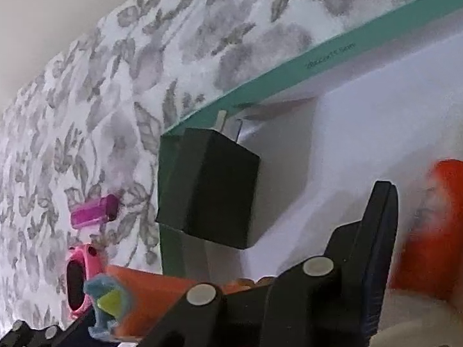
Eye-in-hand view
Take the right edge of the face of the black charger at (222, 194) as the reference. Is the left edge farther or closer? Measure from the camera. closer
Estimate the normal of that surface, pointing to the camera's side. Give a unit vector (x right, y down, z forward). [0.66, 0.03, -0.75]
